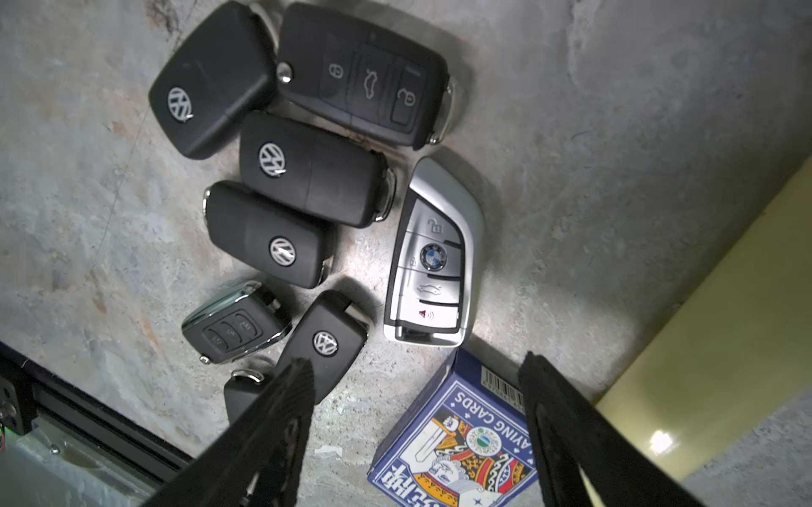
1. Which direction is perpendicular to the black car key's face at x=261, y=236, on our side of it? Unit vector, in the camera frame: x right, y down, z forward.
x=-0.21, y=0.26, z=-0.94
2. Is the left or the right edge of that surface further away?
Left
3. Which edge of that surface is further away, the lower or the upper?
Lower
